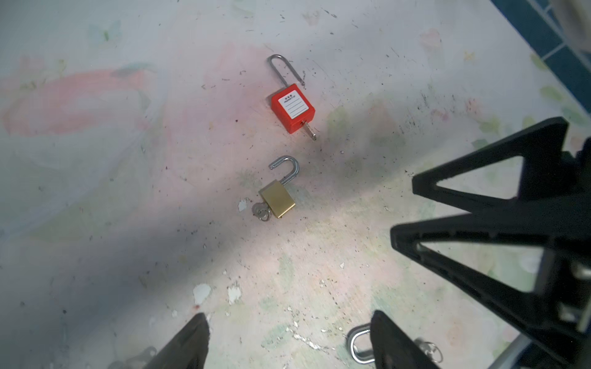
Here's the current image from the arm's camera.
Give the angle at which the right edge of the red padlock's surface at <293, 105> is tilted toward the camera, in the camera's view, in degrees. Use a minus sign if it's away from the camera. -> -8
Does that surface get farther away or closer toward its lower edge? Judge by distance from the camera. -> Closer
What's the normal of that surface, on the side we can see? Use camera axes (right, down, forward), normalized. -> (0.13, -0.28, -0.95)
